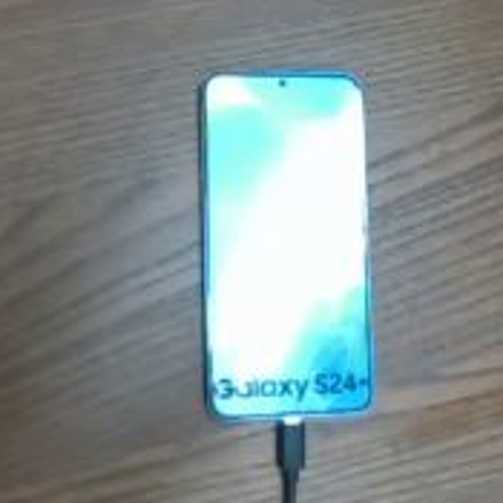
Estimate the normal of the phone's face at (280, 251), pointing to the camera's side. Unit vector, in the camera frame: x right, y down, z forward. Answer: [0.11, -0.08, -0.99]
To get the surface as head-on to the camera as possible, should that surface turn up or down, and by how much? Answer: turn it down by 5°
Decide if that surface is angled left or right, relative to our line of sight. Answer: right
